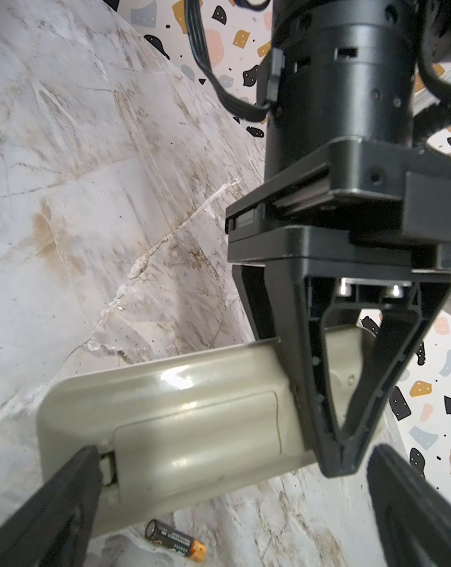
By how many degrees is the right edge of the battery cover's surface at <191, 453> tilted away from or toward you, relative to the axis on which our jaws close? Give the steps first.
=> Normal (right, down, forward): (0.31, -0.03, -0.95)
Line between the fingertips: (1.00, 0.00, -0.03)
Result: 20 degrees away from me.
